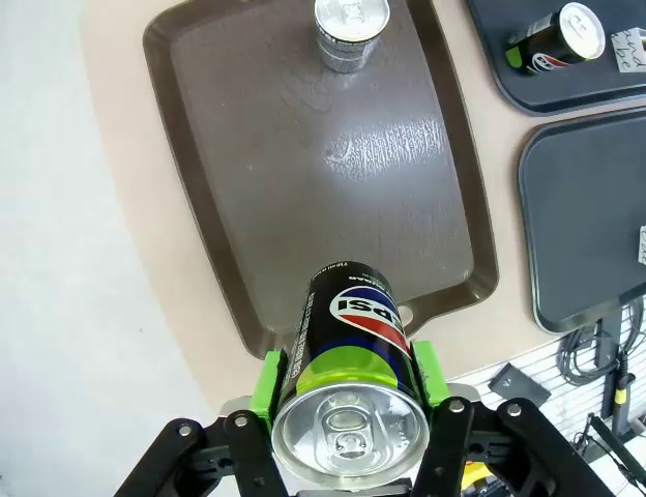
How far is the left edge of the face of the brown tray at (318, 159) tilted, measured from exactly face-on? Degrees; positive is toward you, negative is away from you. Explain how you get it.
Normal (right, down, forward): [0.00, 0.27, -0.96]
Result: 0

